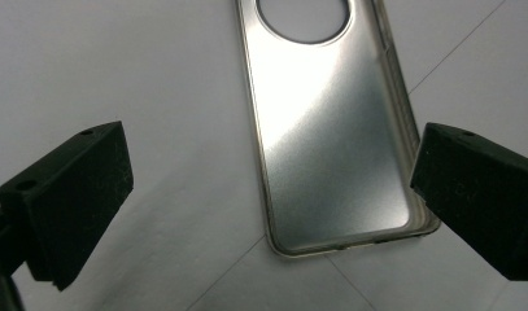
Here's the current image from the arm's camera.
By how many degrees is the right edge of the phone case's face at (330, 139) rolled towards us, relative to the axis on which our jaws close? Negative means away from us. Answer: -5
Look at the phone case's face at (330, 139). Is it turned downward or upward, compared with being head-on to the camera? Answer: Upward
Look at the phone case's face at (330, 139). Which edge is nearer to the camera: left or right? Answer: The left edge
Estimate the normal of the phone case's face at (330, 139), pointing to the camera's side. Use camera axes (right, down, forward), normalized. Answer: (0.13, -0.24, -0.96)
